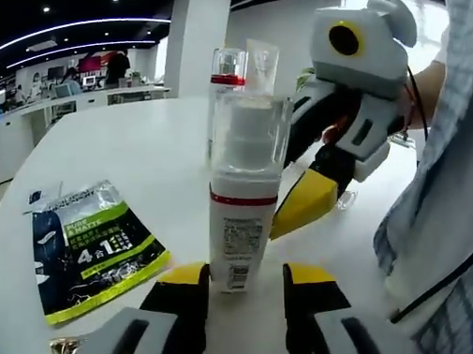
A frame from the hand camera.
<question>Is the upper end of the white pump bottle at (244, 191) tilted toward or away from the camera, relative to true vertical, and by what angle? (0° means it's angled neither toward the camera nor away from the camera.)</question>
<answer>away by 7°</answer>
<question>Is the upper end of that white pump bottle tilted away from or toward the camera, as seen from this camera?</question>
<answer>toward</answer>
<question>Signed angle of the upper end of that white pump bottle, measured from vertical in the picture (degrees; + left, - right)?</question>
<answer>-5</answer>
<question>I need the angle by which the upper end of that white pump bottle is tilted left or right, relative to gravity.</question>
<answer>left by 3°</answer>
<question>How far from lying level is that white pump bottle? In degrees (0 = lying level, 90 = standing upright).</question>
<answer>82°</answer>
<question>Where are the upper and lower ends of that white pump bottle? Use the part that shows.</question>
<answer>(252, 89) and (235, 293)</answer>
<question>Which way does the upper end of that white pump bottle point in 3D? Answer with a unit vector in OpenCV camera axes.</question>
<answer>x=0.06, y=-0.93, z=-0.36</answer>
